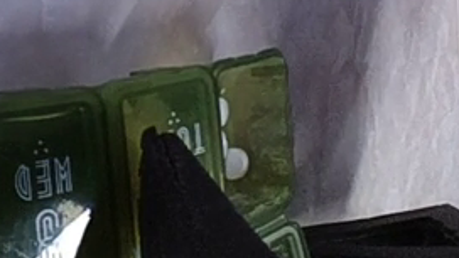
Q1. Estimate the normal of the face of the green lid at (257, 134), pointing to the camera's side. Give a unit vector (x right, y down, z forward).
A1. [0.71, 0.07, -0.70]

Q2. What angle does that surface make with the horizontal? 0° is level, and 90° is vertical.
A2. 4 deg

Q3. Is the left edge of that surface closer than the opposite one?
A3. yes

